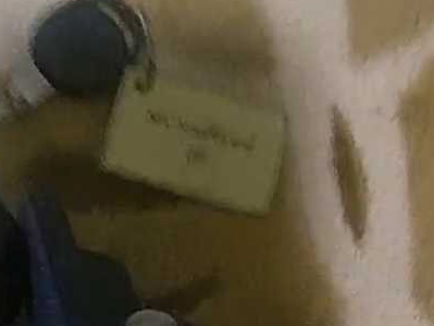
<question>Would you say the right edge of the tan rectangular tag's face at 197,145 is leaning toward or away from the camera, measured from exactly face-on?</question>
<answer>Away.</answer>
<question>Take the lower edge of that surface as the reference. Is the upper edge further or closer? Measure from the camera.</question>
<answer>Further.</answer>
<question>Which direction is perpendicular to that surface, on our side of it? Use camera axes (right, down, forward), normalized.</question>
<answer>[0.28, -0.19, -0.94]</answer>
